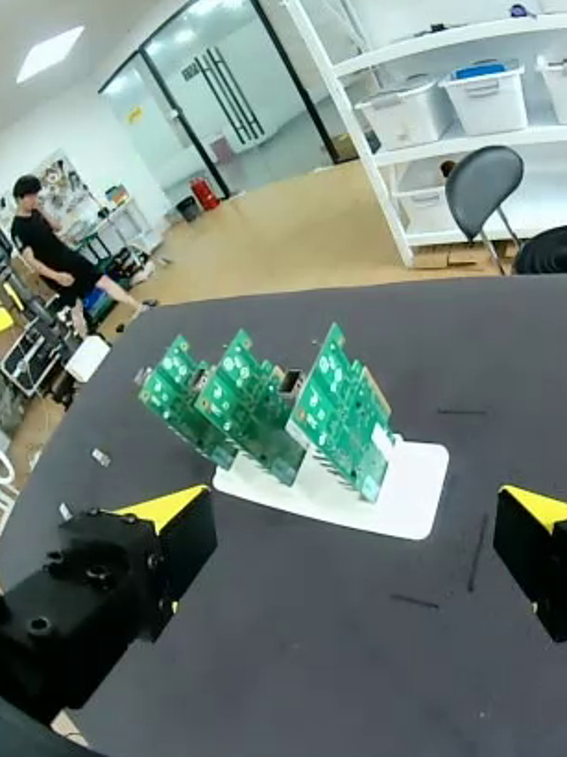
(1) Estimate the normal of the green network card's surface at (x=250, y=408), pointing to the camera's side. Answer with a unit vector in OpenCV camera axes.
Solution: x=0.75, y=0.01, z=-0.66
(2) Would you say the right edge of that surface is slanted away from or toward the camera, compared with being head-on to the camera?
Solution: Away
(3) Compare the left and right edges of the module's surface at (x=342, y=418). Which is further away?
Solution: Right
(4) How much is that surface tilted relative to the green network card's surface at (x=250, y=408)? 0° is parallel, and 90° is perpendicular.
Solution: 2 degrees
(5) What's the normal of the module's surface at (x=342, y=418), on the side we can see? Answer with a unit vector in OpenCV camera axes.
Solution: x=0.77, y=0.03, z=-0.64
